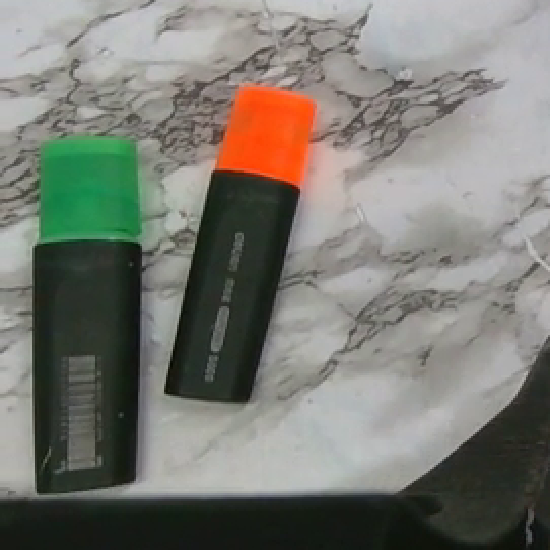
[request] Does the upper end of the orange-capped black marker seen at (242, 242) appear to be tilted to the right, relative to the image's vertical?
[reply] Yes.
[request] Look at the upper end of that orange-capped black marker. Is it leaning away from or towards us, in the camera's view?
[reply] Away.
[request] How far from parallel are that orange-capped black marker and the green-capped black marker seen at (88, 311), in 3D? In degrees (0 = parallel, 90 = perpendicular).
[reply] 14 degrees.
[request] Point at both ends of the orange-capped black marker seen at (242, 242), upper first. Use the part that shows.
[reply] (282, 90) and (202, 399)
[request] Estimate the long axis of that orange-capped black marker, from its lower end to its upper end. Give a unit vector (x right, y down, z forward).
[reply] [0.21, -0.96, 0.19]
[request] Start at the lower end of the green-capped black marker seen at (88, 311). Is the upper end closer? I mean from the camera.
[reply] No.
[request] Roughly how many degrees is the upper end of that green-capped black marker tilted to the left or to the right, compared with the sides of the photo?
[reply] Right by 1 degree.
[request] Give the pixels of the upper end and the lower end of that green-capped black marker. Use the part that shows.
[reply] (90, 136) and (85, 489)
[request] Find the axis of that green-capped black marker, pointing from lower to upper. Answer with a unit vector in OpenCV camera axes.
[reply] [-0.04, -0.98, 0.21]
